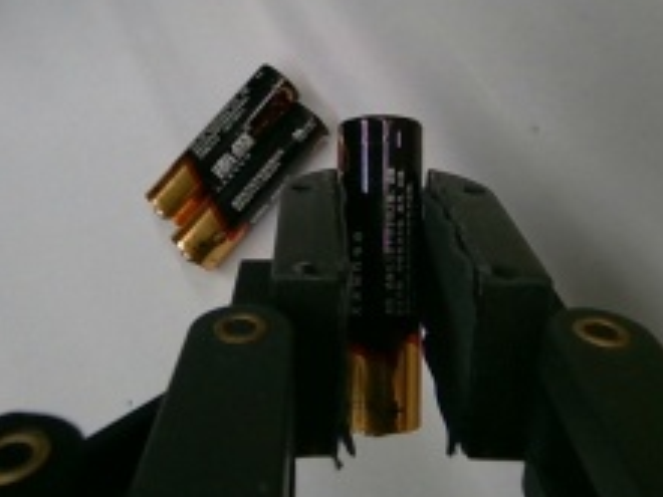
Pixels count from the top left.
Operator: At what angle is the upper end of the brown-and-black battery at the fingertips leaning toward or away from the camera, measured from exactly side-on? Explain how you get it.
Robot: Ends: upper (385,115); lower (386,435)
Axis, lower to upper (right, down, forward): (0.01, -1.00, 0.03)
Result: 0°.
